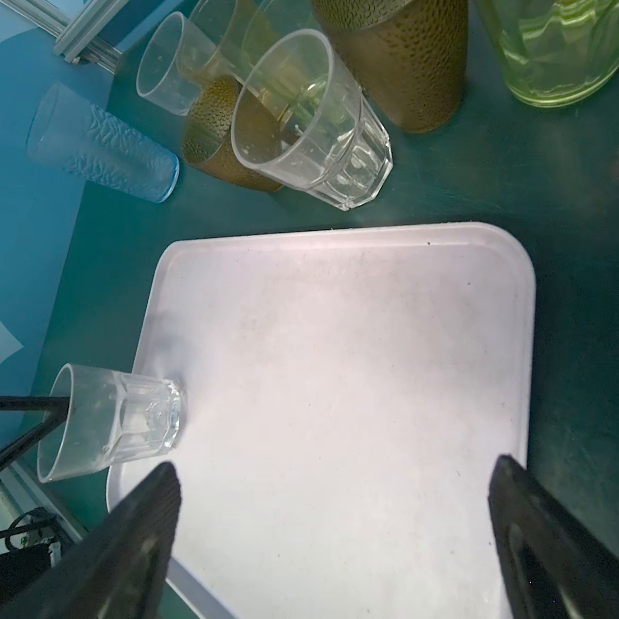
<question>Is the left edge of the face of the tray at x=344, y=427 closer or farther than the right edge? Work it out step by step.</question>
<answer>Normal (right, down, forward): [-0.63, -0.17, -0.76]
Result: farther</answer>
